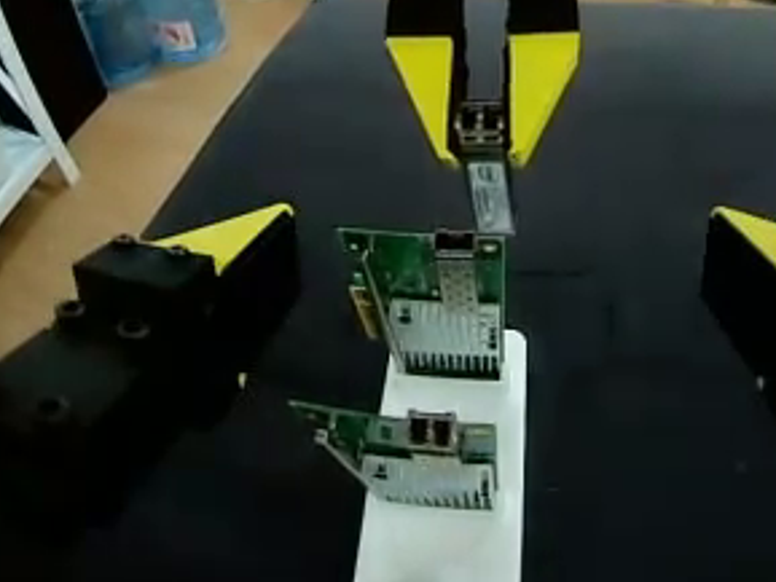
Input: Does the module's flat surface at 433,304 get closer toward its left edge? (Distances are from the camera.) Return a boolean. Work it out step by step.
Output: Normal (right, down, forward): x=-0.19, y=0.79, z=-0.58
Result: false
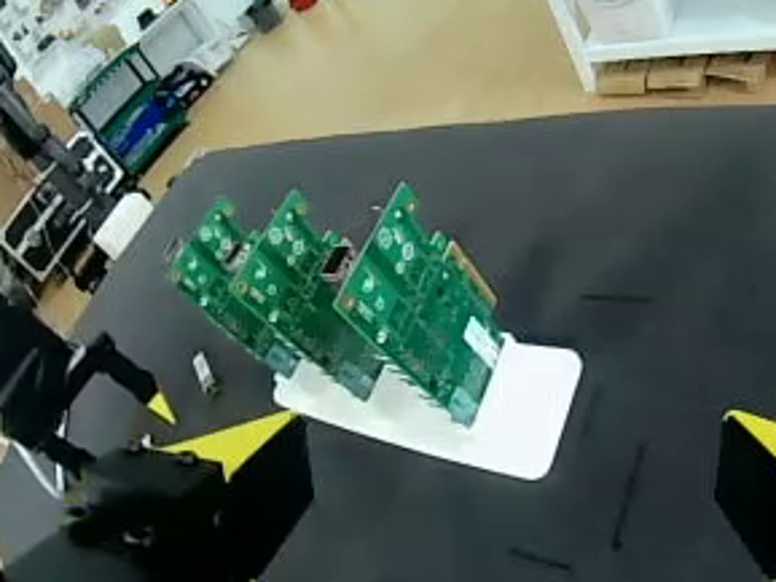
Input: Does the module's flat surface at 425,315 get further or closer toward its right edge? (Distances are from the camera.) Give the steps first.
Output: Normal (right, down, forward): x=0.72, y=0.07, z=-0.69
Result: further
